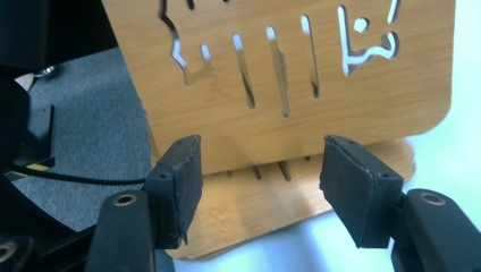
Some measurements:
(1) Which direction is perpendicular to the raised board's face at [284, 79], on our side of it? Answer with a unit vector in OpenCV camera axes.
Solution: x=-0.08, y=0.35, z=-0.93
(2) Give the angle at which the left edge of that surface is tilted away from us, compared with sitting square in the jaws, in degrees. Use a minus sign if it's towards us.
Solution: 5
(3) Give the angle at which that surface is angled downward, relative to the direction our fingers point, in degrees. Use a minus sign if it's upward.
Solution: 3
